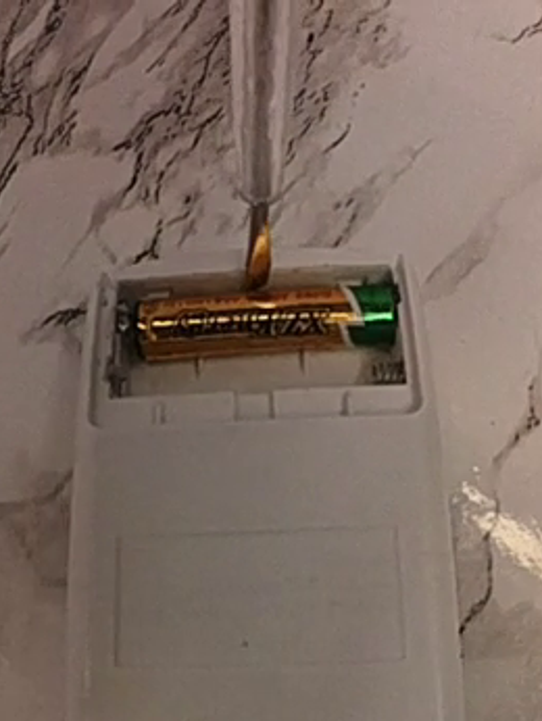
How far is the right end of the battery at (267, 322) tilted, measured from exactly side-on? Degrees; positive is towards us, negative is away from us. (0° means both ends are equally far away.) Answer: 0
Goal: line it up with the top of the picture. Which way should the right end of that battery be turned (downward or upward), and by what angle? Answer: turn it 4° down
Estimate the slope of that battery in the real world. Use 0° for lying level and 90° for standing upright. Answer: 10°
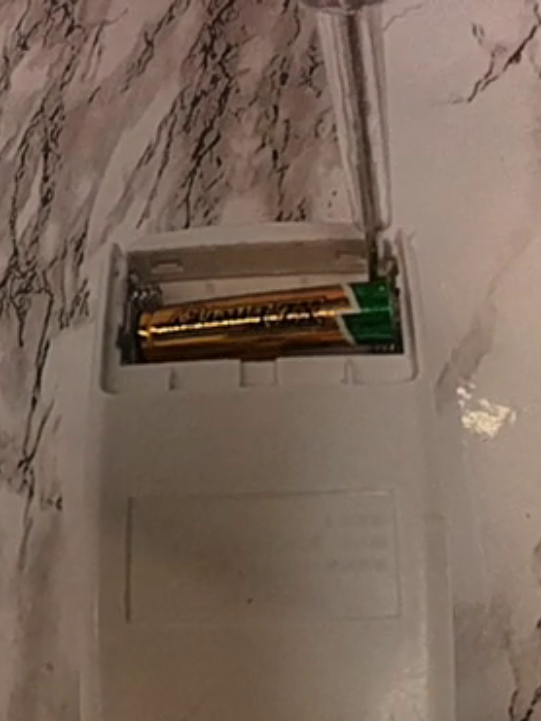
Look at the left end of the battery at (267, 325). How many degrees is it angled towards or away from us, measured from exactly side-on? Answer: 11° away
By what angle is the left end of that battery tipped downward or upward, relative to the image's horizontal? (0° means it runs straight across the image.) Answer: 4° down
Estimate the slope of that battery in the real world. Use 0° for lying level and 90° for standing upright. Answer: 13°
